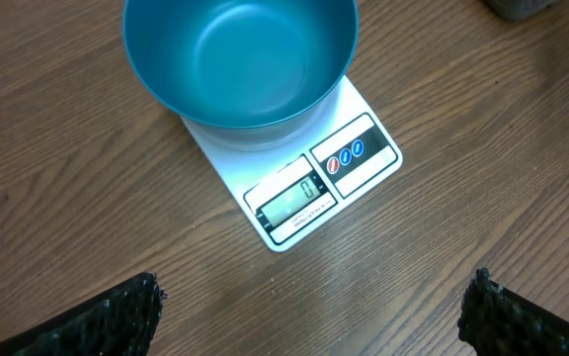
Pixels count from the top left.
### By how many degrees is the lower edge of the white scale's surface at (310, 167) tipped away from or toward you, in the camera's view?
Toward by 8°.

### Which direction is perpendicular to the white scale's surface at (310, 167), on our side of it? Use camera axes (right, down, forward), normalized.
x=0.02, y=-0.10, z=-0.99

